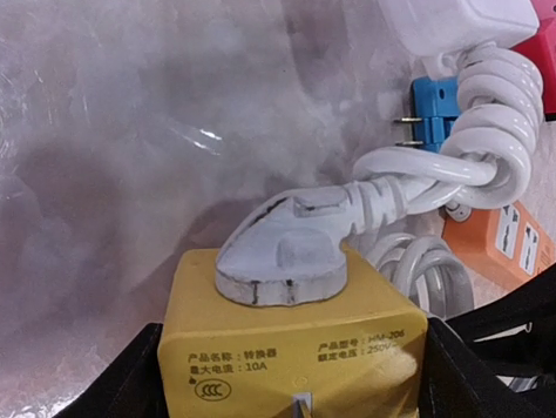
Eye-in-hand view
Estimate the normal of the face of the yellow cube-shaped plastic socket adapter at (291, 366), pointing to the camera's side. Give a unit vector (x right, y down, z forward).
(0.14, 0.18, -0.97)
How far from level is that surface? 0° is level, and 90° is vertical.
29 degrees
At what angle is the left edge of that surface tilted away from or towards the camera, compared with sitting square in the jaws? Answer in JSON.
{"direction": "towards", "degrees": 10}
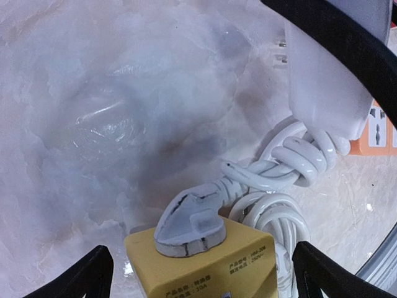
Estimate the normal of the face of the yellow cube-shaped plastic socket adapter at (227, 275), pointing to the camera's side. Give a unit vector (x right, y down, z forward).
(0.34, -0.09, -0.94)
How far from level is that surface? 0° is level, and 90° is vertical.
11 degrees
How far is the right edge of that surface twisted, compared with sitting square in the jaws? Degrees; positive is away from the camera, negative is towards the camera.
21
